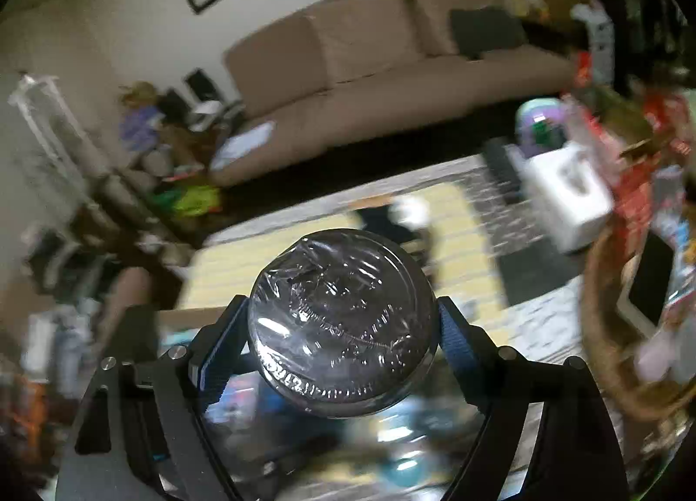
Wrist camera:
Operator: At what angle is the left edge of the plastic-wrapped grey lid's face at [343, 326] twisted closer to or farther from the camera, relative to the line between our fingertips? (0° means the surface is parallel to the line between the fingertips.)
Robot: farther by 4°
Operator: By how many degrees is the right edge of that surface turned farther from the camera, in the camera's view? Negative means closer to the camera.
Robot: -3
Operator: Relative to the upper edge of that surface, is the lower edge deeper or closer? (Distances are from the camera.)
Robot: closer
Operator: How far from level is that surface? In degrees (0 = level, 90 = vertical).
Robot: 19°
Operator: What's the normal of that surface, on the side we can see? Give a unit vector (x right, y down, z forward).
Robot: (-0.04, -0.53, -0.85)
